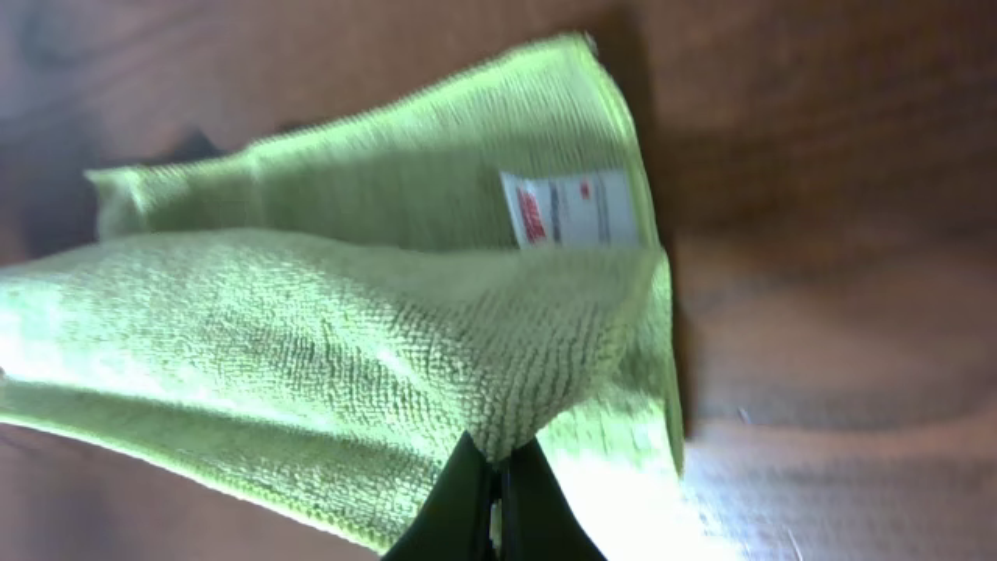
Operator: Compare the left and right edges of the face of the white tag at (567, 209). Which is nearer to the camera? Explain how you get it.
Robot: Normal (right, down, forward): (-0.48, 0.04, -0.87)
Result: right
